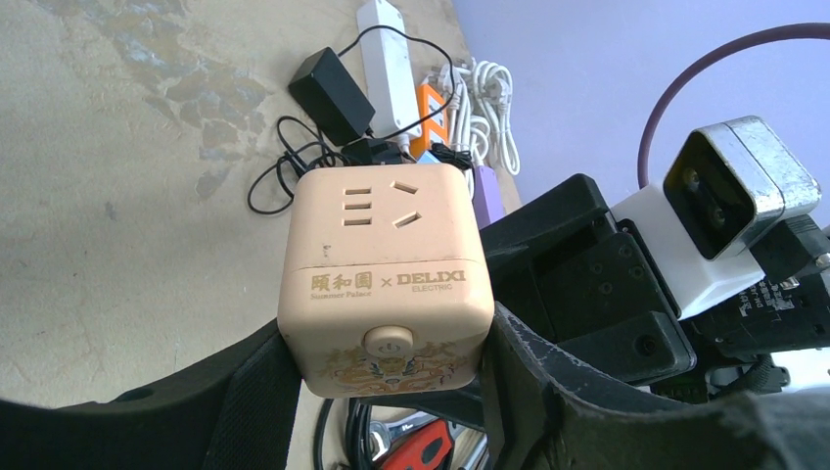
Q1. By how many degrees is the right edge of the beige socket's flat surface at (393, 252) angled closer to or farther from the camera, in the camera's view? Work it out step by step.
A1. Normal (right, down, forward): [0.04, -0.54, -0.84]
Result: 0 deg

